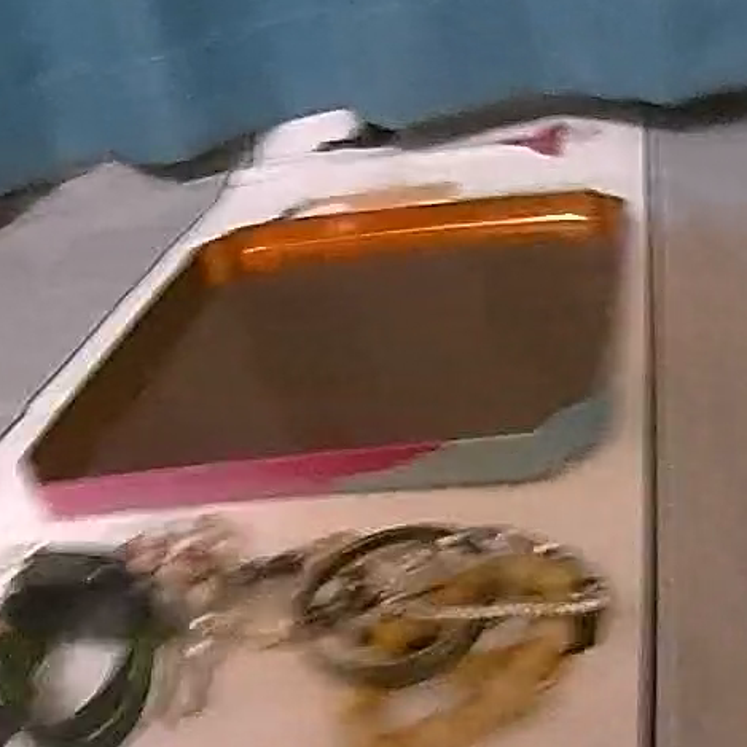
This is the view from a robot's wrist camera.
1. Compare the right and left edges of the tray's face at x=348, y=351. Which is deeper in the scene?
the left edge
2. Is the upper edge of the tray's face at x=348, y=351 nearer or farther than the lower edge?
farther
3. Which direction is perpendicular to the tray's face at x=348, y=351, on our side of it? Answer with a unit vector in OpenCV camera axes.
(-0.24, -0.86, -0.46)
